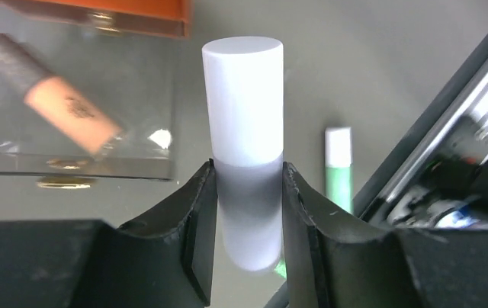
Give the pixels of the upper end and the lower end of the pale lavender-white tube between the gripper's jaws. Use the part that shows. <241, 36> and <254, 271>
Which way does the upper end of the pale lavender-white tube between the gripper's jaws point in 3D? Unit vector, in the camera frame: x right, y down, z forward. x=-0.05, y=-0.86, z=-0.50
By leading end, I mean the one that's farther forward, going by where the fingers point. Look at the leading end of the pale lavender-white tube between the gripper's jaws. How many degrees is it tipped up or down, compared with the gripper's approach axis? Up by 66°.
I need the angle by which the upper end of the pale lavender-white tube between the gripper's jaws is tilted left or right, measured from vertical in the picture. Left by 3°.
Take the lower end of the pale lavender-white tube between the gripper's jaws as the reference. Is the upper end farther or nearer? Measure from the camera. Nearer.
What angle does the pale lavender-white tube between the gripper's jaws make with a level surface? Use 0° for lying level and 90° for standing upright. 20°.
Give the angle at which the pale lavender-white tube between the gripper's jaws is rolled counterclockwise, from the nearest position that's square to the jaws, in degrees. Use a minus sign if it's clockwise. 2
